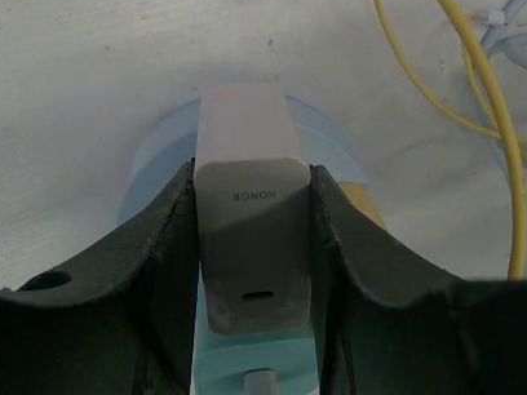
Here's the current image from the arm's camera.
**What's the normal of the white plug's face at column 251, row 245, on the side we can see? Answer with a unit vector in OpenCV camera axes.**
(0.06, 0.55, -0.83)

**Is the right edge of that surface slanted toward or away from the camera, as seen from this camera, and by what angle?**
3° away from the camera

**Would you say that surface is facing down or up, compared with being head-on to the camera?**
down

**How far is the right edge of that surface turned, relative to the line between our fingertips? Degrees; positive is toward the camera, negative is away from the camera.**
-5

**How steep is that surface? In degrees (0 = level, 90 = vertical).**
22°

